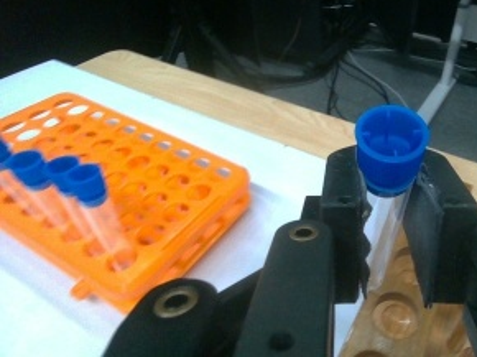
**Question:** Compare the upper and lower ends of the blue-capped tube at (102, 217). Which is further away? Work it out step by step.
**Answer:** Ends: upper (77, 166); lower (127, 267)
Axis, lower to upper (right, down, forward): [-0.06, -0.70, -0.71]
Result: Lower

